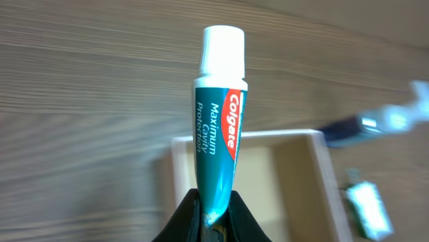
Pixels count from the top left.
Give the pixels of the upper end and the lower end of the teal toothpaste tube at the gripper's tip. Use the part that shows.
(223, 25) and (211, 240)
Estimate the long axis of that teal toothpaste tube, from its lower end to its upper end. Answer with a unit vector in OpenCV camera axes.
(0.06, -1.00, -0.03)
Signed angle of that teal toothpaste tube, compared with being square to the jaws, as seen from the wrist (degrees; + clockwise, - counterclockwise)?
3
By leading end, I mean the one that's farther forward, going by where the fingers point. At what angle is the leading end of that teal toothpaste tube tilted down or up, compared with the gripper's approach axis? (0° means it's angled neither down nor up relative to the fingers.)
up by 66 degrees
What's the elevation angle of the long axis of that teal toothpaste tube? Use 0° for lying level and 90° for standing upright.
20 degrees
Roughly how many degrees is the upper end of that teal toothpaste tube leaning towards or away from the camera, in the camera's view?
towards the camera by 5 degrees
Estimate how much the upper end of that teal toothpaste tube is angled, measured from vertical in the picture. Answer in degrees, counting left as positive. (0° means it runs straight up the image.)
-3
